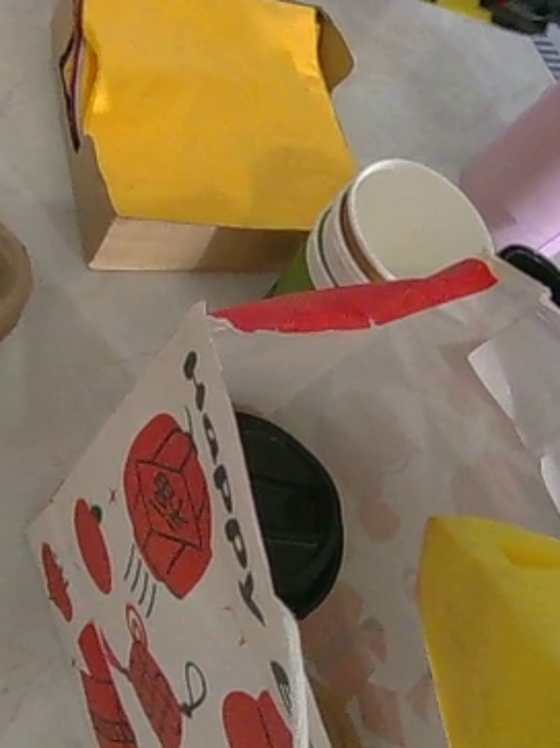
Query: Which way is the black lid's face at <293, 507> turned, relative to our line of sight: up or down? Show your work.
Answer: Normal (right, down, forward): [0.41, -0.45, -0.79]
Result: up
